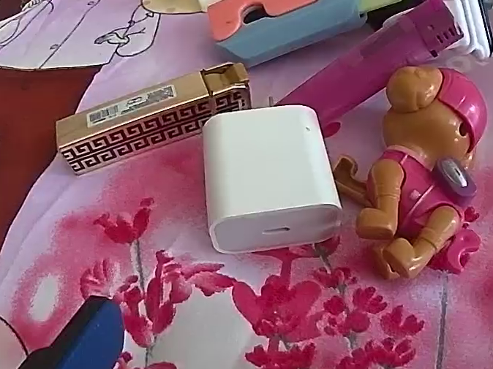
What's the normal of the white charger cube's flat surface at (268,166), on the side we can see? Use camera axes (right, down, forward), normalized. x=-0.10, y=-0.53, z=-0.84
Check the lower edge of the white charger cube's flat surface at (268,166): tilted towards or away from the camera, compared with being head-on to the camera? Towards.
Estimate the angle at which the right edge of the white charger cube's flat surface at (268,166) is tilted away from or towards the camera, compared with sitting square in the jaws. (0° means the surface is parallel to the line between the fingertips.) 0°.
